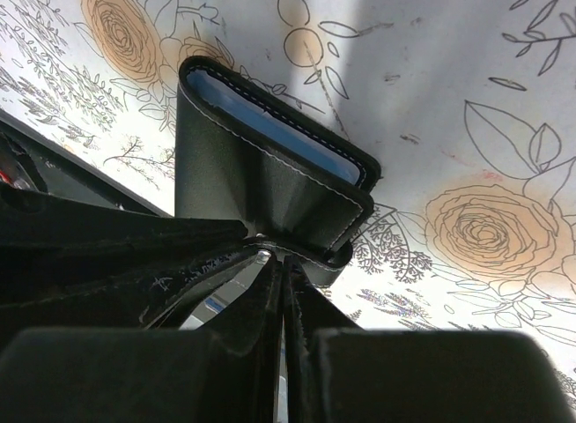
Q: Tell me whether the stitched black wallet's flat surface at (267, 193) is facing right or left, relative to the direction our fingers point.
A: Left
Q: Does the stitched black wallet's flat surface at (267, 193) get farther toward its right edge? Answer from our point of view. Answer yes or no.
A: No
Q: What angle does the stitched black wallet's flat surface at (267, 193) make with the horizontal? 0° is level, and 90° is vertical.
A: 6°
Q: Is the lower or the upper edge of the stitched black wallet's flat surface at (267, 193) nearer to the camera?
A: Upper
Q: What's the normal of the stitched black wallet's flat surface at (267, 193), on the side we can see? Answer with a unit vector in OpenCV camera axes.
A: [-0.46, 0.63, -0.63]
